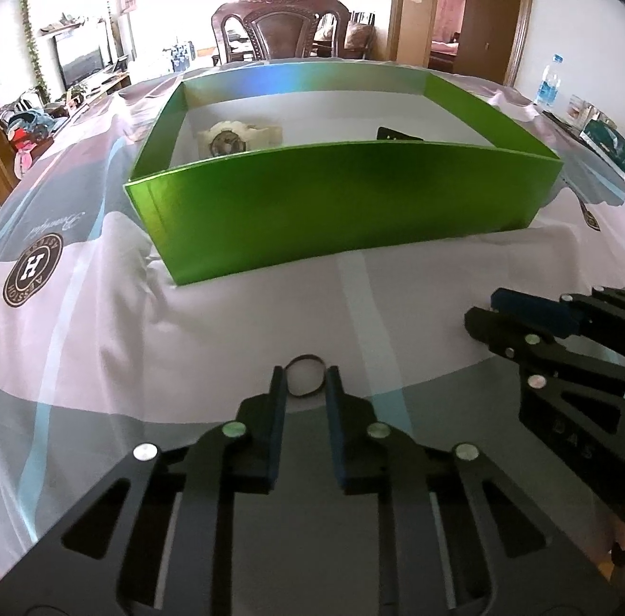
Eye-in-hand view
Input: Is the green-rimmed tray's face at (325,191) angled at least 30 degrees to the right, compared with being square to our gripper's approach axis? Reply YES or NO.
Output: NO
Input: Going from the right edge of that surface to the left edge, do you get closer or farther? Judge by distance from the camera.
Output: closer
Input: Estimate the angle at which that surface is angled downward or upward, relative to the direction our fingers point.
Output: 41 degrees down
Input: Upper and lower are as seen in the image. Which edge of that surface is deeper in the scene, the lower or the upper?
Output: lower
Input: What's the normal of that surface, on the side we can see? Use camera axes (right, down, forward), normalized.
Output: [0.24, 0.82, -0.51]
